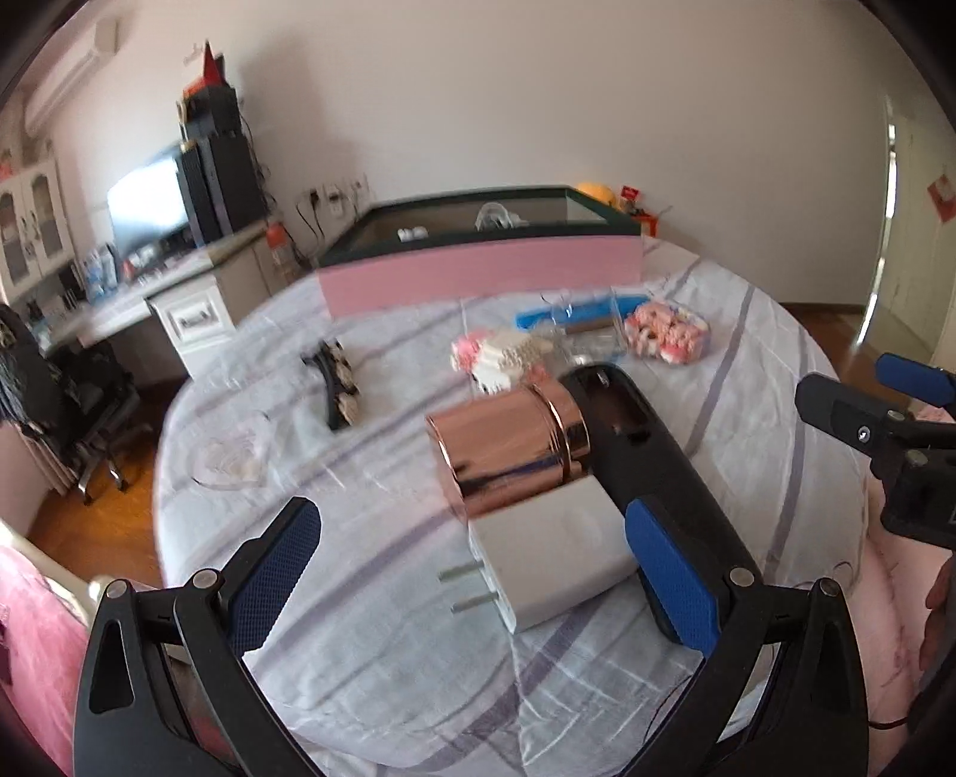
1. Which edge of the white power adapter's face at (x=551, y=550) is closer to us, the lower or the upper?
the lower edge
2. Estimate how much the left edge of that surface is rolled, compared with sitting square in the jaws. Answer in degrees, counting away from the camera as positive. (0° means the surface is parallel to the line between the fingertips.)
6
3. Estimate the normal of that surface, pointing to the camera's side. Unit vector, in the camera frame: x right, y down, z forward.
(-0.08, -0.78, -0.62)
